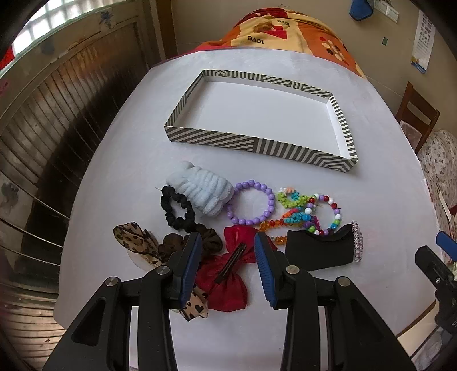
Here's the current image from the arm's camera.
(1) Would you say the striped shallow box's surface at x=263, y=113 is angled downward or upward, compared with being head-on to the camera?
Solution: Up.
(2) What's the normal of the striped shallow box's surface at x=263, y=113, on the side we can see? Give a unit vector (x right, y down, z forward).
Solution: (0.01, -0.46, -0.89)
